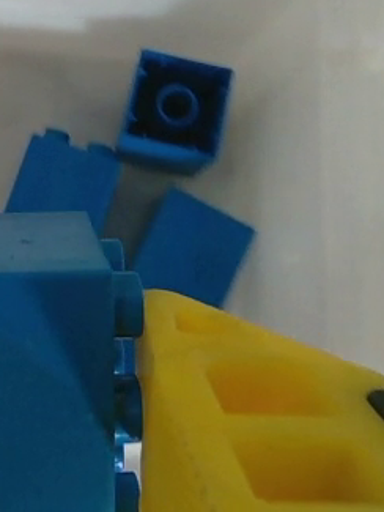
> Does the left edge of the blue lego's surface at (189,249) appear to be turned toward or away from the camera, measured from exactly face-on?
toward
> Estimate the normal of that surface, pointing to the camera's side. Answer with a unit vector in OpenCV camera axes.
(0.23, -0.03, -0.97)
